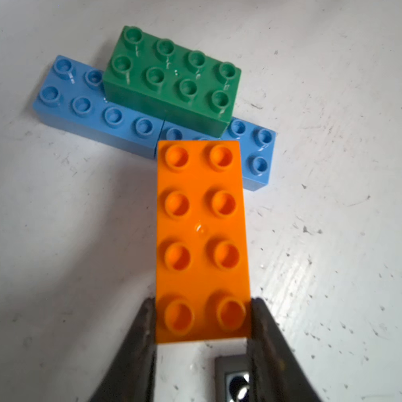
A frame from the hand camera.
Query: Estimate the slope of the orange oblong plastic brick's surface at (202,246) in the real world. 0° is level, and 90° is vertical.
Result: 6 degrees
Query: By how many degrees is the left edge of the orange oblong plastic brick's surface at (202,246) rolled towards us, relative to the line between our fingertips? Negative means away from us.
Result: 5
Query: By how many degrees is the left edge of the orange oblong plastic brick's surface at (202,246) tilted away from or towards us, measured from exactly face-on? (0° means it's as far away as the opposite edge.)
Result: towards us by 5 degrees
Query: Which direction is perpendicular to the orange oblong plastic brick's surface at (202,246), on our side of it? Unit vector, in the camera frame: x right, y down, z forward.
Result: [0.09, -0.16, -0.98]
